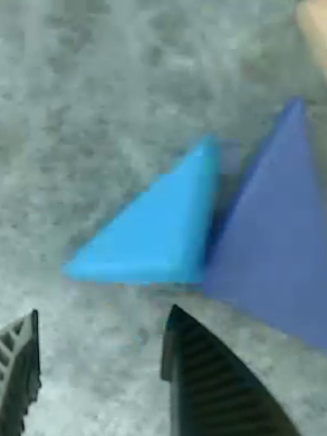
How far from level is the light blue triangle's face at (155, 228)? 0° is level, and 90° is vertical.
40 degrees
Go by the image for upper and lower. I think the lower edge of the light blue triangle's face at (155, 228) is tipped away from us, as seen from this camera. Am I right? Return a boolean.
false
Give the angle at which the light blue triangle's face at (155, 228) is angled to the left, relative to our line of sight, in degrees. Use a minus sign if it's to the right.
17
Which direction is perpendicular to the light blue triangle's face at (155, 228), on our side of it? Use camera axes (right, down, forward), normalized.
(-0.26, -0.33, -0.91)
